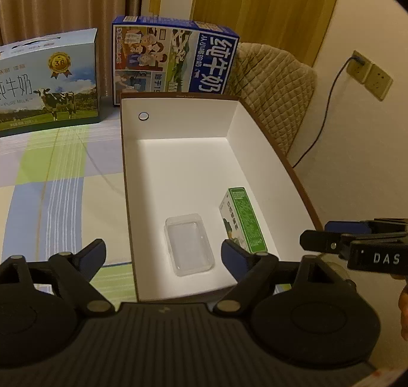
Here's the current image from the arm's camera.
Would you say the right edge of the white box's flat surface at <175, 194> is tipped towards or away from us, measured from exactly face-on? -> away
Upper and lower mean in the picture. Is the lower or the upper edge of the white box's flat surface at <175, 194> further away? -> upper
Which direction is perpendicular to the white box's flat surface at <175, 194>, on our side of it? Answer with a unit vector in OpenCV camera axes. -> x=0.24, y=-0.58, z=-0.77
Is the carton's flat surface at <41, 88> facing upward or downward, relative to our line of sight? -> down
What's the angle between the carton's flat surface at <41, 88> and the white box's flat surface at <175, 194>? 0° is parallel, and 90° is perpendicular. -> 90 degrees
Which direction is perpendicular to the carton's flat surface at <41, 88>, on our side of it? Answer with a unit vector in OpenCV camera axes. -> x=0.31, y=0.80, z=-0.51
